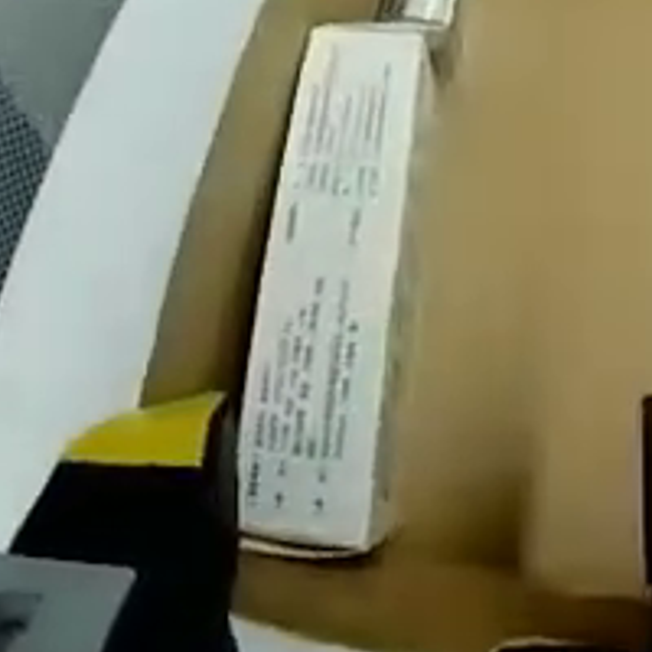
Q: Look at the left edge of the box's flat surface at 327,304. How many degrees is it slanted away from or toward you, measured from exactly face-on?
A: away from me by 9°
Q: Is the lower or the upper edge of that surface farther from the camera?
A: the upper edge
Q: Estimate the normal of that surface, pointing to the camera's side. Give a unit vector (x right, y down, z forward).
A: (-0.16, -0.20, -0.97)
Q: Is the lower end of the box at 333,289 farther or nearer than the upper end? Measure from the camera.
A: nearer
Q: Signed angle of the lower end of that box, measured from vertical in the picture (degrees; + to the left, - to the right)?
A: 6
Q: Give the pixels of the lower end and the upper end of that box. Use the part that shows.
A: 311,552 and 365,24
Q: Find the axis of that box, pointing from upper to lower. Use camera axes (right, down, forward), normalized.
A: (-0.11, 0.98, -0.19)
